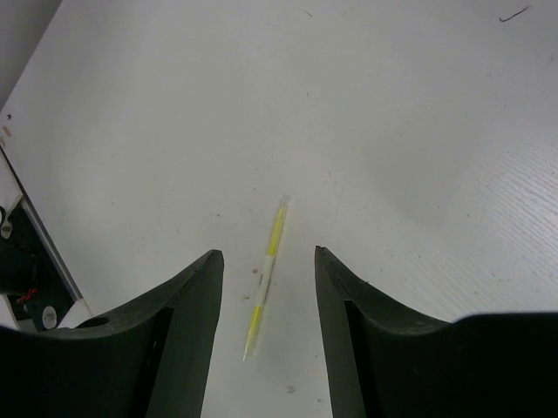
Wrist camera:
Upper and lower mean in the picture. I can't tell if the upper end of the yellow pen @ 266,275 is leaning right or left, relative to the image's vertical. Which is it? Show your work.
Ends: upper 284,196; lower 245,360
Result: Right.

